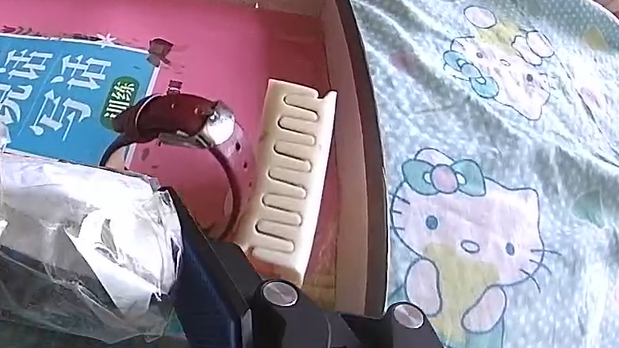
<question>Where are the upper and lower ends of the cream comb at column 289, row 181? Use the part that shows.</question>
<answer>column 304, row 81 and column 266, row 280</answer>
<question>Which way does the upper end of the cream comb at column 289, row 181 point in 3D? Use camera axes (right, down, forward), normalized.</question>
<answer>x=0.12, y=-0.86, z=0.49</answer>
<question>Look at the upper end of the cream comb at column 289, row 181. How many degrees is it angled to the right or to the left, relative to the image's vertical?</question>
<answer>to the right by 11 deg</answer>
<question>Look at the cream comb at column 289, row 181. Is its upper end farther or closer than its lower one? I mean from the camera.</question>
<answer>farther</answer>
